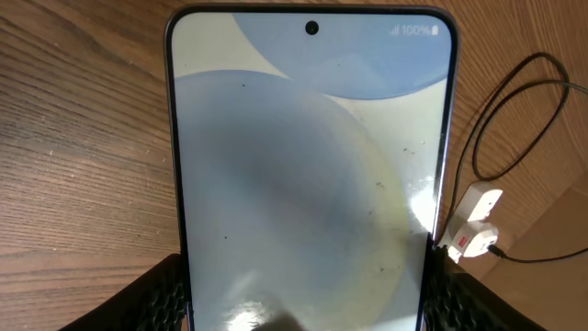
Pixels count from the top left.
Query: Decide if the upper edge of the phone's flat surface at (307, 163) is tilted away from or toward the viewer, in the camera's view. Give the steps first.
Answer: Normal (right, down, forward): [0.00, 0.33, -0.94]
Result: toward the viewer
